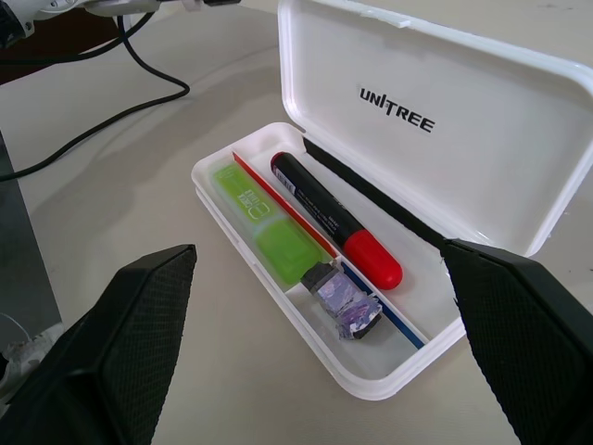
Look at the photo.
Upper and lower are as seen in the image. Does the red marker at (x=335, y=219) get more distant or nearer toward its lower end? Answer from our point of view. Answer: nearer
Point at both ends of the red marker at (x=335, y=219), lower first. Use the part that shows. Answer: (x=396, y=285) and (x=275, y=154)
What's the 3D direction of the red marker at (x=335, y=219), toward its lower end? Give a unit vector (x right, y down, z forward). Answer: [0.51, 0.62, -0.60]
